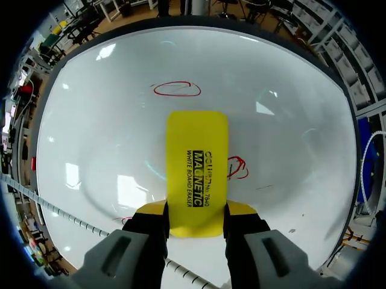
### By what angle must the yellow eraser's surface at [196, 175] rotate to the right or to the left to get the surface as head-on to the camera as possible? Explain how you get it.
Normal (right, down, forward): x=0.02, y=-0.04, z=-1.00
Result: Turn it left by 3 degrees.

